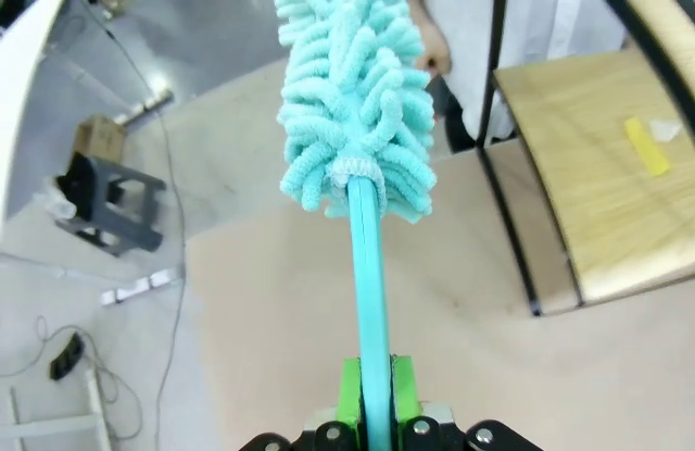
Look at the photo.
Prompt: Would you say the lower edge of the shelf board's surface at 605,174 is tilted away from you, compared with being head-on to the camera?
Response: No

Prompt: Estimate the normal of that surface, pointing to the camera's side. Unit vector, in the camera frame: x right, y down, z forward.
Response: (-0.24, -0.26, -0.93)

